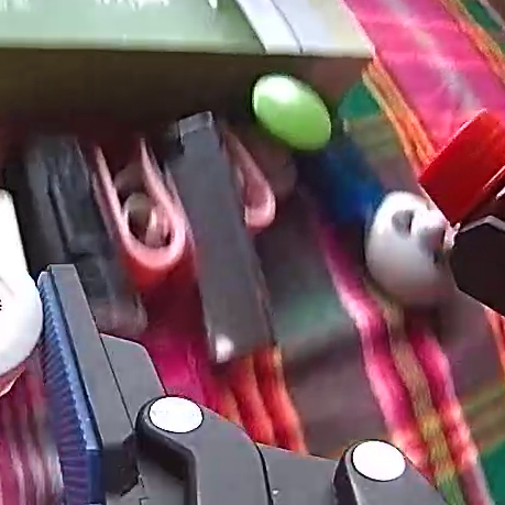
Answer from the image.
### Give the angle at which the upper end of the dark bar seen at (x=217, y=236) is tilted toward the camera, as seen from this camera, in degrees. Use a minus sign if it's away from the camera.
-16

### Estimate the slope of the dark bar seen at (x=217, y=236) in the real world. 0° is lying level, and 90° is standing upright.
10 degrees

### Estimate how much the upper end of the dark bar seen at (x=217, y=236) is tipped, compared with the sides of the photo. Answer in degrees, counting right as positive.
-15

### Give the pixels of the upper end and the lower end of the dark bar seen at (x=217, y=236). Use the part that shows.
(x=183, y=118) and (x=247, y=354)

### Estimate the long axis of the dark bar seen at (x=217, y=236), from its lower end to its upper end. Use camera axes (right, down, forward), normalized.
[-0.28, -0.93, 0.23]

